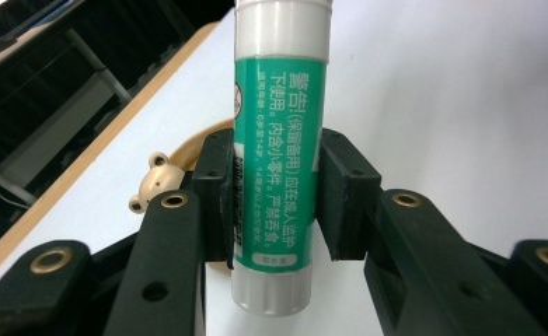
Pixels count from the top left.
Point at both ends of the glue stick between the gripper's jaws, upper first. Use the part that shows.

(279, 0) and (269, 315)

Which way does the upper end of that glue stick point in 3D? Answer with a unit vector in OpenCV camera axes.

x=0.03, y=-0.98, z=-0.20

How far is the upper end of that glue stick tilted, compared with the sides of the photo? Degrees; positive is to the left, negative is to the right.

-2

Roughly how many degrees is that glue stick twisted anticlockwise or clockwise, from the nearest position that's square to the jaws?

1° clockwise

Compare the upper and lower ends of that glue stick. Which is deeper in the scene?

the lower end

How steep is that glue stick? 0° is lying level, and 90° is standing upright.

48°

